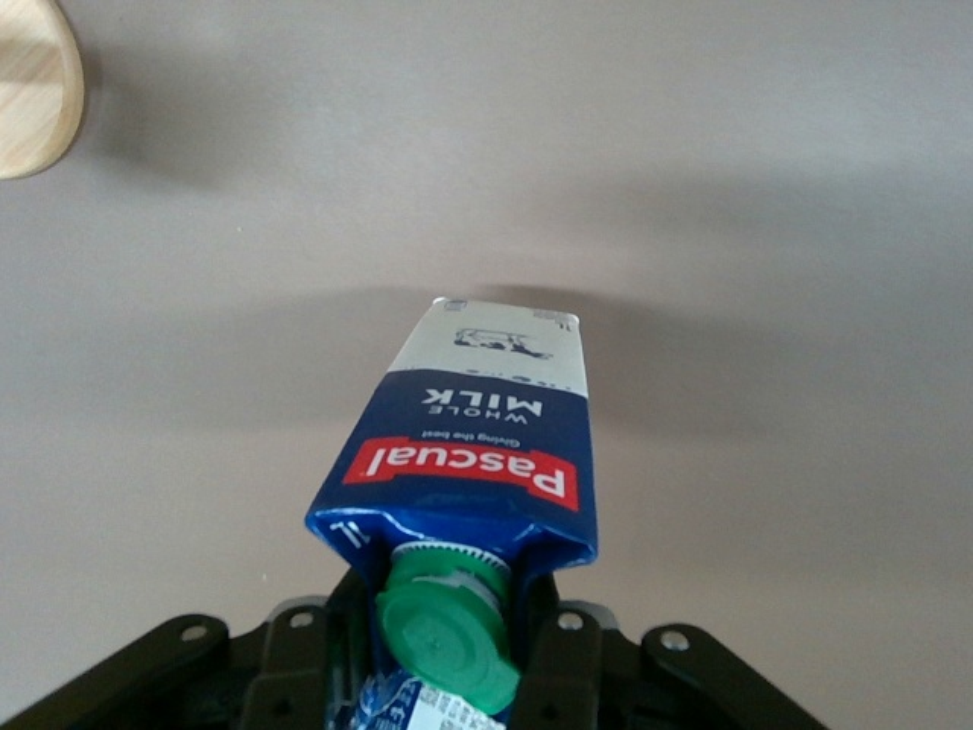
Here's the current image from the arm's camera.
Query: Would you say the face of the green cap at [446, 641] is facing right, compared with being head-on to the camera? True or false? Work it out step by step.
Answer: Normal (right, down, forward): x=-0.27, y=0.30, z=-0.91
Result: False
